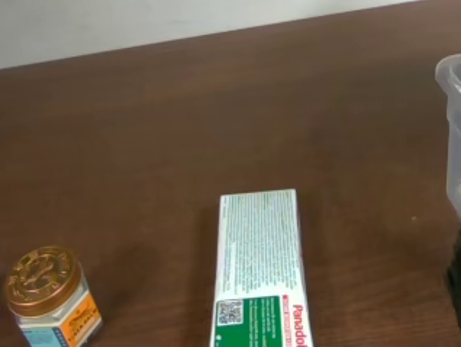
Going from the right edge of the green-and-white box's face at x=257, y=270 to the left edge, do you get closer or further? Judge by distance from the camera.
further
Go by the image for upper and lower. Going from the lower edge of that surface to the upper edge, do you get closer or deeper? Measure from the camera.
deeper
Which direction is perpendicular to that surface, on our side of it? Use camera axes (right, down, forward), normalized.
(-0.19, -0.77, -0.61)
